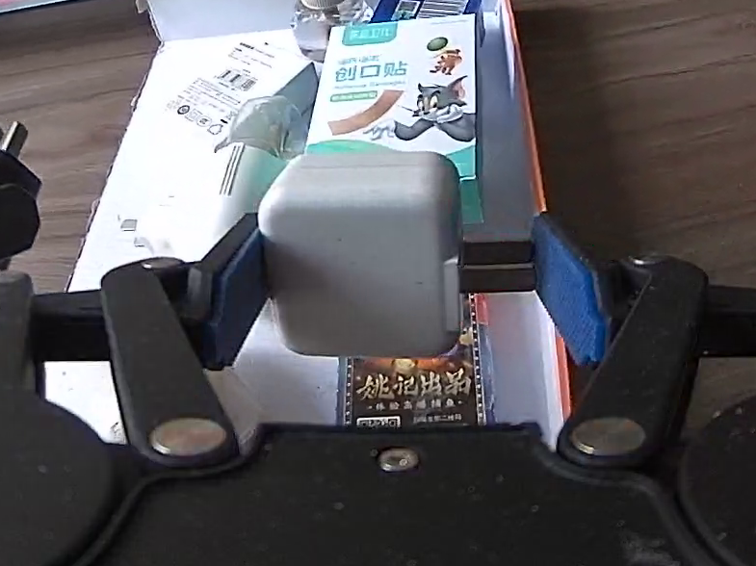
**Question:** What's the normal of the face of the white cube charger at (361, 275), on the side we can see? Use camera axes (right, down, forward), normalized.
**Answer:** x=-0.14, y=0.43, z=-0.89

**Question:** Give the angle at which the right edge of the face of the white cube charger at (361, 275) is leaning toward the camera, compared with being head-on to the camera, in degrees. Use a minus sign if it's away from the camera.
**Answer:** 10

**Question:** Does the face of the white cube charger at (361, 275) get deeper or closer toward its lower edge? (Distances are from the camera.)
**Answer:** deeper

